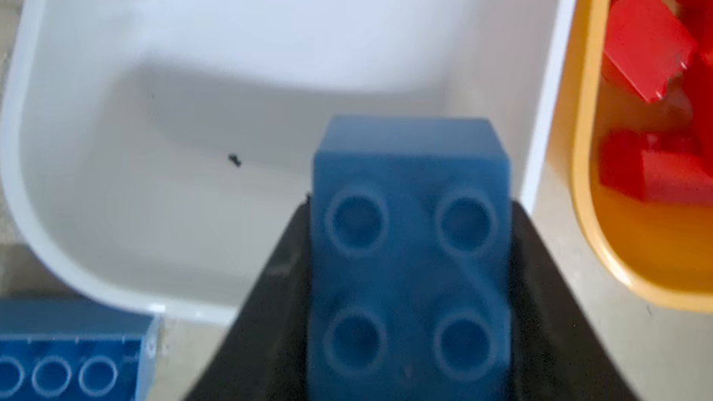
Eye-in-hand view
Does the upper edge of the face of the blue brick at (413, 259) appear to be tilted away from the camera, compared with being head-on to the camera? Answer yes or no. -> No.
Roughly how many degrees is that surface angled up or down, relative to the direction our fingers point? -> 37 deg up.
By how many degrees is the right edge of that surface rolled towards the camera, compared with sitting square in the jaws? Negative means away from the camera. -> 0
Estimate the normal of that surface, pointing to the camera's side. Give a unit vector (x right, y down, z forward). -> x=-0.07, y=0.27, z=-0.96
